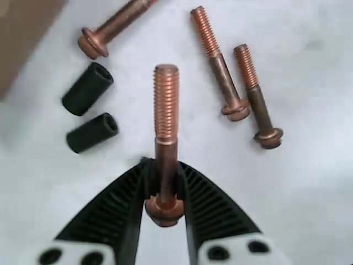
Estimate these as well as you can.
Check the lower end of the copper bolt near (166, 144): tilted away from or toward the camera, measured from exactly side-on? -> away
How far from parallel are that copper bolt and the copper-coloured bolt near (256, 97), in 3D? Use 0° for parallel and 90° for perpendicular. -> 24 degrees
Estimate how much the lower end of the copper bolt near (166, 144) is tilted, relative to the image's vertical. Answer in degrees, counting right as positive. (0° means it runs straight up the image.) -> -1
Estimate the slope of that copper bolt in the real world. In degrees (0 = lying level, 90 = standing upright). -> 1 degree
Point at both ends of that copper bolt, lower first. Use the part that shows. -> (165, 226) and (167, 64)
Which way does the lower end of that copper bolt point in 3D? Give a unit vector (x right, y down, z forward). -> x=-0.03, y=0.92, z=0.38
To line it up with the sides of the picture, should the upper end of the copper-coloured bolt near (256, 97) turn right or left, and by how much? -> turn it right by 17 degrees
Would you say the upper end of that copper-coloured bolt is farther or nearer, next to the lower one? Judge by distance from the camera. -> nearer
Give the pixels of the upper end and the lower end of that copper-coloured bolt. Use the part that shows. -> (240, 45) and (272, 148)
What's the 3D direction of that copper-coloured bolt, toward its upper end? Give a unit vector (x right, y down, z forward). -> x=-0.38, y=-0.88, z=-0.29
